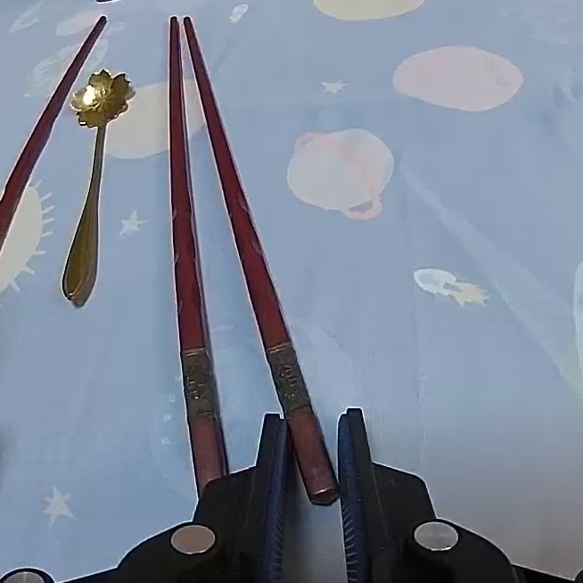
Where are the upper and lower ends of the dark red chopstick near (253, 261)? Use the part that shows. (185, 18) and (327, 504)
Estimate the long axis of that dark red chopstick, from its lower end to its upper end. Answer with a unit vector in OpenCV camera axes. x=-0.26, y=-0.77, z=0.58
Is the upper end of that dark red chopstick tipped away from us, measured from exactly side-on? yes
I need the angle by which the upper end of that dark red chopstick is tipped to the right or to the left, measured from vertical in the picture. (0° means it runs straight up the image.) left by 16 degrees
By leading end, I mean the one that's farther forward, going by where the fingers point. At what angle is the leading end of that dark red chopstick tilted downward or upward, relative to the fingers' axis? up by 39 degrees
